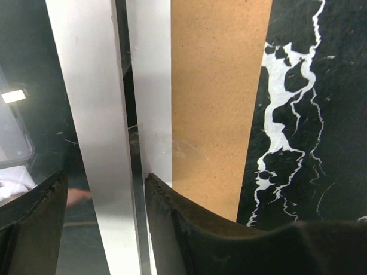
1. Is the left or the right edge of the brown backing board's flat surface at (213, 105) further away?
right
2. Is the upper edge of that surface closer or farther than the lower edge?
closer
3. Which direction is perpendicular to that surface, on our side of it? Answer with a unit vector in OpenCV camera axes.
[0.22, 0.57, -0.80]
